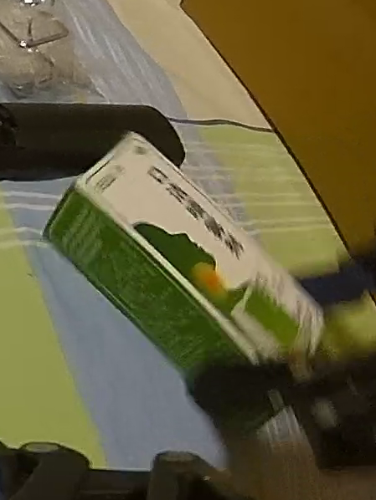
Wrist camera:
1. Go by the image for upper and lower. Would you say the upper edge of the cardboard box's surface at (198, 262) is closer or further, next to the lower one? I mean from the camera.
Further.
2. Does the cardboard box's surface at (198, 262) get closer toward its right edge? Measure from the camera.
No.
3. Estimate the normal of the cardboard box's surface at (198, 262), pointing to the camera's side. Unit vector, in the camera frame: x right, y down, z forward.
(0.55, -0.53, -0.65)
